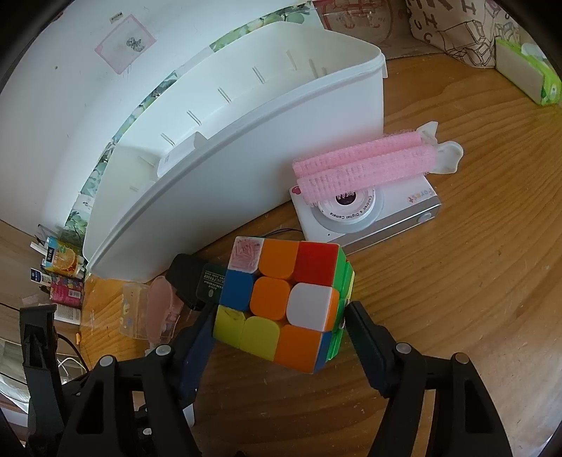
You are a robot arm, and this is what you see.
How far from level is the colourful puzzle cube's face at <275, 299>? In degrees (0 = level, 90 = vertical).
1°
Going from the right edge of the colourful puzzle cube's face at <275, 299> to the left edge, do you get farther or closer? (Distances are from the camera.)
Farther
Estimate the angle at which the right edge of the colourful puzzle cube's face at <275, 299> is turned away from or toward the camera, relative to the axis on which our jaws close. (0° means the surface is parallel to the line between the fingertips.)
Toward by 23°
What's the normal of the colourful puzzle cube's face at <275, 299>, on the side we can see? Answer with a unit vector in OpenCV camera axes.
x=-0.40, y=-0.37, z=-0.84
